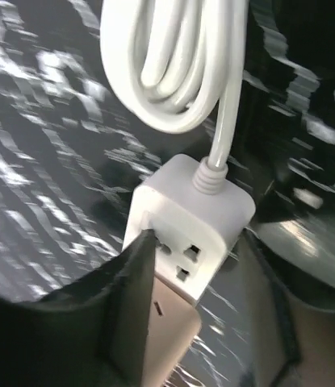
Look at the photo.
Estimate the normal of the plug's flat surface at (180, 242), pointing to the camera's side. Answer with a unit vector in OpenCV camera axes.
(-0.57, 0.40, -0.72)
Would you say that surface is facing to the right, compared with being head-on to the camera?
no
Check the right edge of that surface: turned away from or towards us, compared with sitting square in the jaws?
towards us
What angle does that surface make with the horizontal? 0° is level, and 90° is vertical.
7 degrees
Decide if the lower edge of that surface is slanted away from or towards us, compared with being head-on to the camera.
away from us
